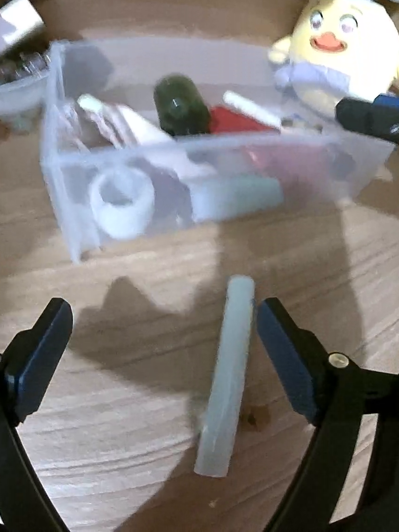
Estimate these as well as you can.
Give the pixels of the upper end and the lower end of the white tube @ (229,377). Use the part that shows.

(243,275) and (208,476)

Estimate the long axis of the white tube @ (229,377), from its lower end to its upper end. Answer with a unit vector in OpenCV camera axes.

(0.16, -0.85, 0.50)

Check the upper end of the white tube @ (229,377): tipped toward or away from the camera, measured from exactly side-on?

Away.

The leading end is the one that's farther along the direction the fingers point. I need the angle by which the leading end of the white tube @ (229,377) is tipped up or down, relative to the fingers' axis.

Up by 38 degrees.

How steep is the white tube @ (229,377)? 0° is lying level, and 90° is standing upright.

1 degree.

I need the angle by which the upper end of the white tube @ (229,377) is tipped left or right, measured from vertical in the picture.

Right by 10 degrees.

